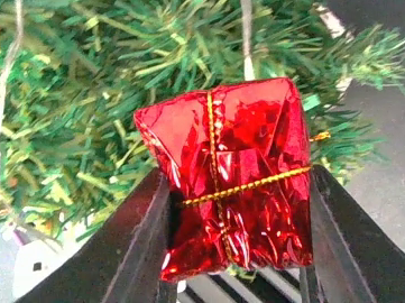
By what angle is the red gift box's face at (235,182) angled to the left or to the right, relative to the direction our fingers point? 1° left
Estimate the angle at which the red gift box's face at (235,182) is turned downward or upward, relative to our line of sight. 9° down
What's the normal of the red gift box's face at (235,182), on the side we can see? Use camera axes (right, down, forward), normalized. [-0.09, 0.10, -0.99]
